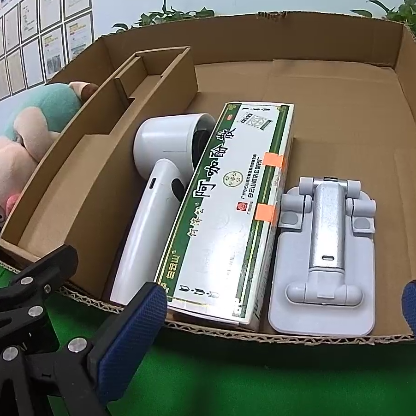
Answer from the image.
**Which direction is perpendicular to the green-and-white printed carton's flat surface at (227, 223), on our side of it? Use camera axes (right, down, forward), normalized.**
(-0.27, -0.55, -0.79)

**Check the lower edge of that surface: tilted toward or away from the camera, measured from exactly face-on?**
Toward the camera

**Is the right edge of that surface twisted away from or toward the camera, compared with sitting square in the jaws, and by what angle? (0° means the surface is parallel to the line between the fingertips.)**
Toward the camera by 3°

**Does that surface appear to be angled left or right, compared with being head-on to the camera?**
Left

